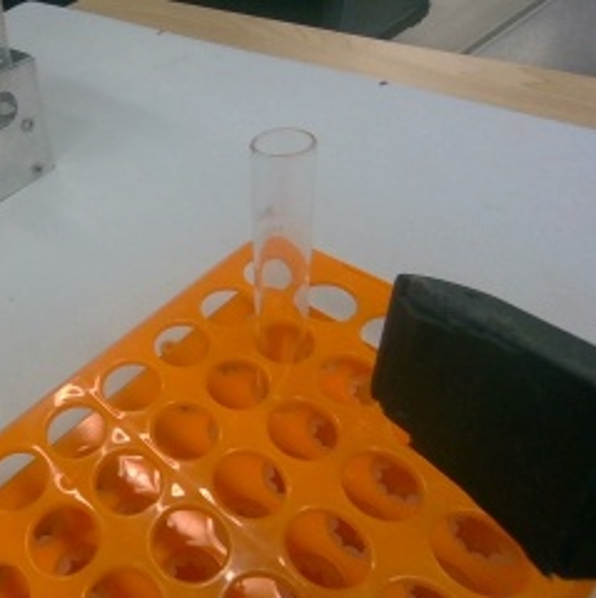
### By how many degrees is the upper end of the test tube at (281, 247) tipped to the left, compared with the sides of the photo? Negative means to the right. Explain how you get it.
Ends: upper (279, 128); lower (283, 362)
Result: 1

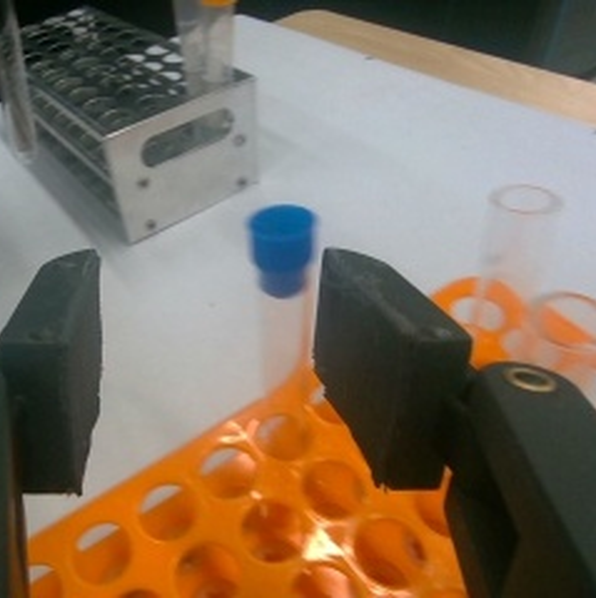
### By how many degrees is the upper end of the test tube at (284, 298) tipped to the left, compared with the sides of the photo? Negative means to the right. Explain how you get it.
Ends: upper (283, 205); lower (285, 390)
Result: 1

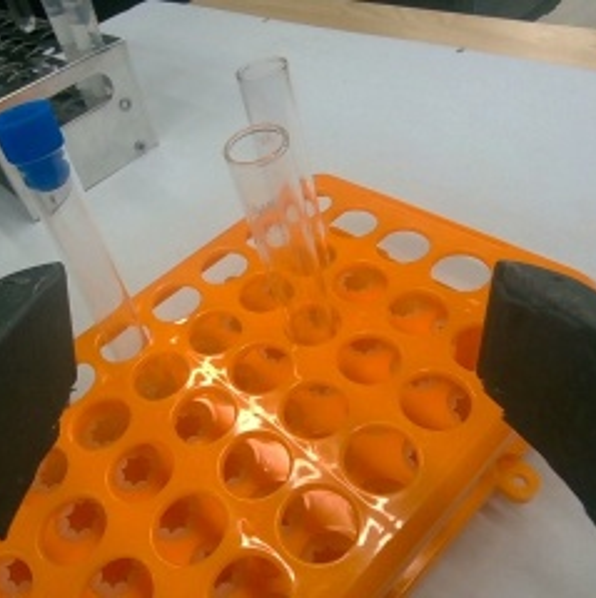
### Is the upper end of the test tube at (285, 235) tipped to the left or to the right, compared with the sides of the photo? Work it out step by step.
Ends: upper (252, 125); lower (317, 343)
Result: To the left.

